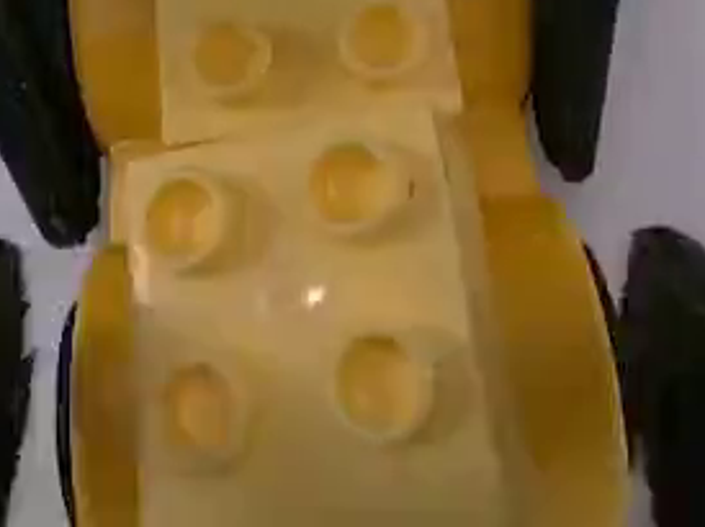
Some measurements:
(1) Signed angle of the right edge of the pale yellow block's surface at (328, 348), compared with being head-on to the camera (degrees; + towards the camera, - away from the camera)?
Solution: 9
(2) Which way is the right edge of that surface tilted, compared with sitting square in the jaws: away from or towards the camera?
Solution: Towards
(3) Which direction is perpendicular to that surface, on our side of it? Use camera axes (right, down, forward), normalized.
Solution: x=-0.13, y=0.06, z=-0.99
